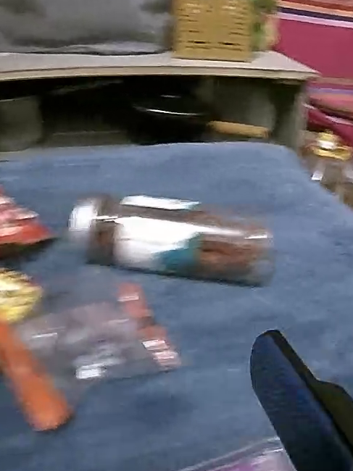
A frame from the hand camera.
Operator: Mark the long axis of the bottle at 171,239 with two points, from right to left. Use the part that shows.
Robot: 273,257 and 69,222
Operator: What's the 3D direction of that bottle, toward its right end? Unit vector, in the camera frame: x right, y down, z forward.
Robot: (0.99, 0.17, -0.02)
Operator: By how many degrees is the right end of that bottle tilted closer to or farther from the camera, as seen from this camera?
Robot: 2 degrees closer to the camera.
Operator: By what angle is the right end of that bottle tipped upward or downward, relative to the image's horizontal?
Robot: 10 degrees downward.
